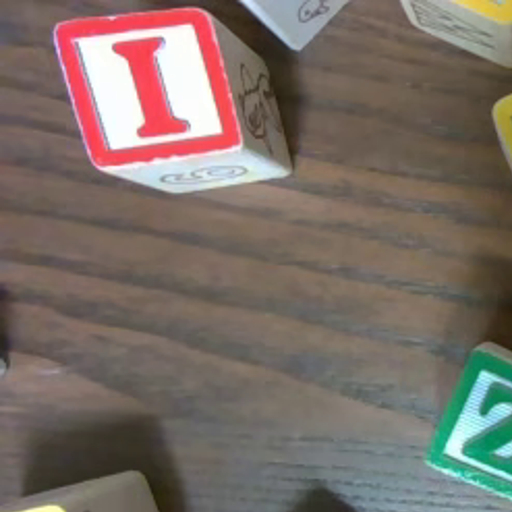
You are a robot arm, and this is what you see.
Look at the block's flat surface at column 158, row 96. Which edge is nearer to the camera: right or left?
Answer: The right edge.
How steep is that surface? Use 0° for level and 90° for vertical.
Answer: 0°.
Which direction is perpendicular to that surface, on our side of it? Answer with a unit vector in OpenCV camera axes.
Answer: x=-0.36, y=-0.05, z=-0.93
